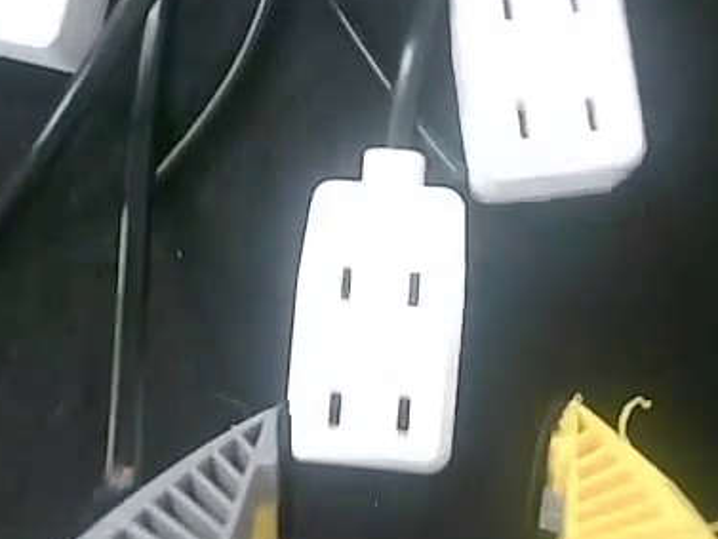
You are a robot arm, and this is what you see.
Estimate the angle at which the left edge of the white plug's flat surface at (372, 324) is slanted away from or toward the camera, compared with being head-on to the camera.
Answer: away by 2 degrees
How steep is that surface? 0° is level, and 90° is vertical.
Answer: 1 degree
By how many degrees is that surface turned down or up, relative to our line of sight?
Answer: up by 2 degrees
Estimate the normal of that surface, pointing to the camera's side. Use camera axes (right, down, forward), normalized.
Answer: (-0.05, -0.10, -0.99)
